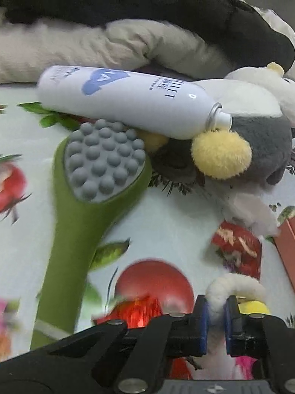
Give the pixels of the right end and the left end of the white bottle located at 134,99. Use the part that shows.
231,125 and 37,84
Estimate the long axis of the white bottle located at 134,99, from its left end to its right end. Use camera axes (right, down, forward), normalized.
[0.90, 0.31, -0.30]
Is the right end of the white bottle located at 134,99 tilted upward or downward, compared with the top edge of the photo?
Down.
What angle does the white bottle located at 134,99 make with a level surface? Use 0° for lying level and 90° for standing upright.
16°.
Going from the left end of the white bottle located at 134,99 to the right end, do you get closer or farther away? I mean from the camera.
Closer.
